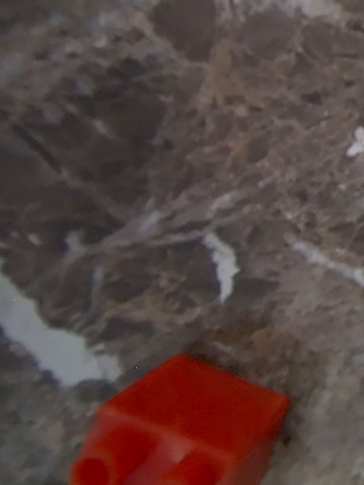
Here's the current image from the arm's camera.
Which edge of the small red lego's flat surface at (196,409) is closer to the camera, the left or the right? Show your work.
Normal (right, down, forward): (0.20, -0.87, -0.45)
Result: left
